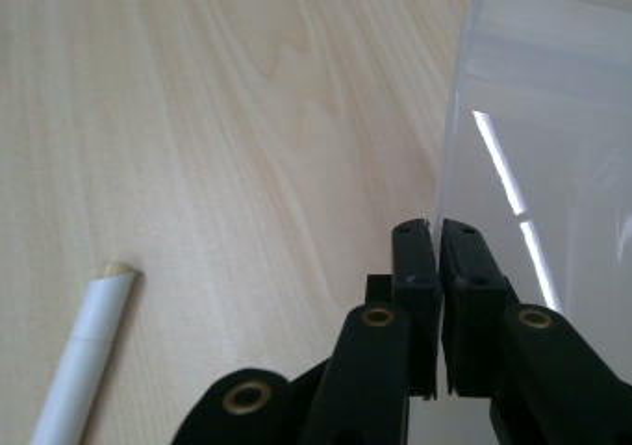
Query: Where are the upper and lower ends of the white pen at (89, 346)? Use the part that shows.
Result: (116, 262) and (54, 444)
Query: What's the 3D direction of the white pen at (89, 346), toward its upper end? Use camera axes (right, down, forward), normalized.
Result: x=0.14, y=-0.93, z=0.35
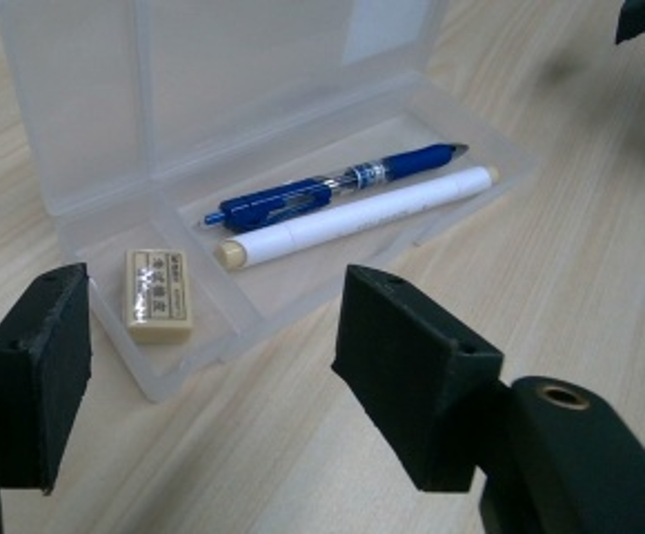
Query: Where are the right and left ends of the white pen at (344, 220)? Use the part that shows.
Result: (497, 175) and (217, 258)
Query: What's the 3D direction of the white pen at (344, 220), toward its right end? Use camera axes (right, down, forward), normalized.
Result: x=0.79, y=-0.27, z=0.55
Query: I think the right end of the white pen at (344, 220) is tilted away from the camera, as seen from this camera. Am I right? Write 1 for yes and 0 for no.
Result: 1
